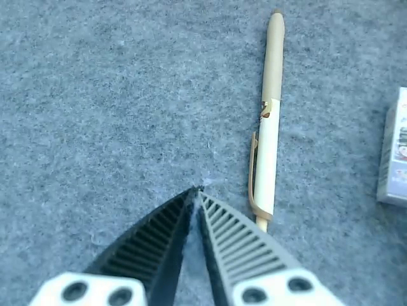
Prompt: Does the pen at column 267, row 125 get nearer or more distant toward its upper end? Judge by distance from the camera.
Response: more distant

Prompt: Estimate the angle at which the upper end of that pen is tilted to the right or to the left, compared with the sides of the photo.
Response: to the right by 5 degrees

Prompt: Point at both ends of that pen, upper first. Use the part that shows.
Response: column 277, row 11 and column 257, row 230

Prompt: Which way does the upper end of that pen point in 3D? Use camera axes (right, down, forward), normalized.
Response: (0.15, -0.95, 0.29)

